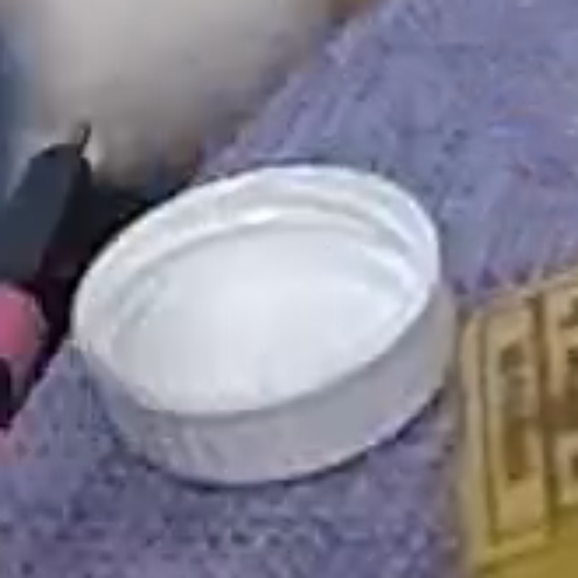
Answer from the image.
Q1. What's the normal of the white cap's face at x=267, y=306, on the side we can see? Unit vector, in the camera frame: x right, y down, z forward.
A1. [-0.27, -0.71, -0.65]

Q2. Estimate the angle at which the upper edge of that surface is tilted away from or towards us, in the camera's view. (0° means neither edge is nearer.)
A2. Away by 47 degrees.

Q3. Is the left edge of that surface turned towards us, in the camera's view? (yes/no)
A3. No.

